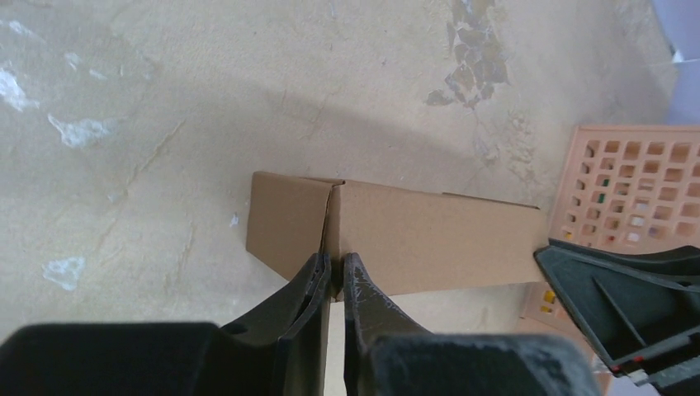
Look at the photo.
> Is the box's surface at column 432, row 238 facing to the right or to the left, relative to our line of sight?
right
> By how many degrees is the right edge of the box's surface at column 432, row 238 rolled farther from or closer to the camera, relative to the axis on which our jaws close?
35° farther
